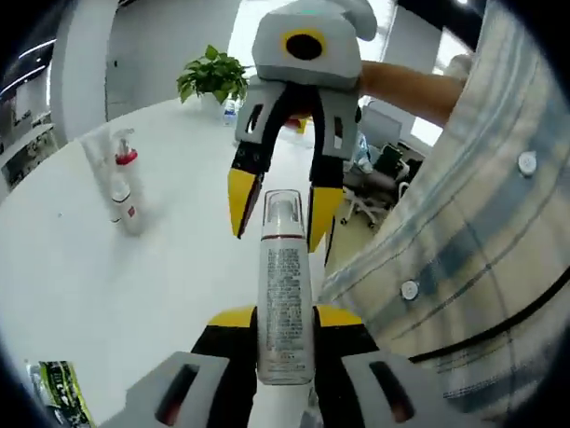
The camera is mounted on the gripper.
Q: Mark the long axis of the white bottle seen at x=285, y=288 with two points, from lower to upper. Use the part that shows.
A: x=283, y=385 and x=286, y=190
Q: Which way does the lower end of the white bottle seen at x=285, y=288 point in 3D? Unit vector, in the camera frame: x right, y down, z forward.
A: (-0.01, 0.77, -0.64)
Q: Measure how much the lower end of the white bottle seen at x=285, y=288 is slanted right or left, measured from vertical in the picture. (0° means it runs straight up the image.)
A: 1° left
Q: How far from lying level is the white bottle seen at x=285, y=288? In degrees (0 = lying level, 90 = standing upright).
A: 10°
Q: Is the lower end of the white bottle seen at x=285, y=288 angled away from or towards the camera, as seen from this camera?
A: Towards
